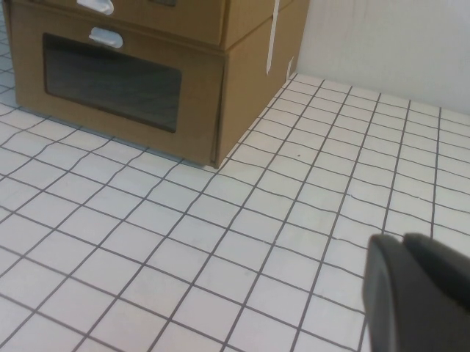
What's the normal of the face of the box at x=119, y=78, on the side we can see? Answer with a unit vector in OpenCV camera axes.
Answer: x=-0.39, y=0.48, z=-0.79
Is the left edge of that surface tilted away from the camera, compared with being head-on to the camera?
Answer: Yep
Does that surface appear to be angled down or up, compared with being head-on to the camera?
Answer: Down
